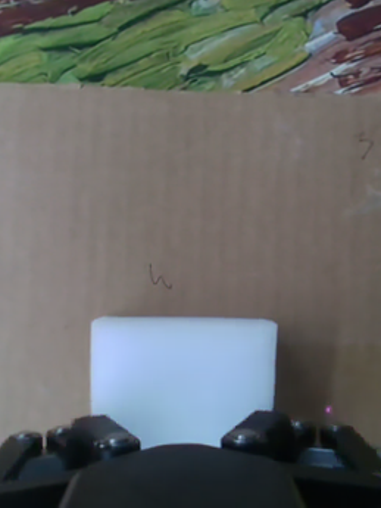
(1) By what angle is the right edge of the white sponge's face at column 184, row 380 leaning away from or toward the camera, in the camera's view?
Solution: toward the camera by 6°
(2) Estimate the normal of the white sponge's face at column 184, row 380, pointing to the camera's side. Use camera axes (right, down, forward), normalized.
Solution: x=-0.09, y=-0.11, z=-0.99
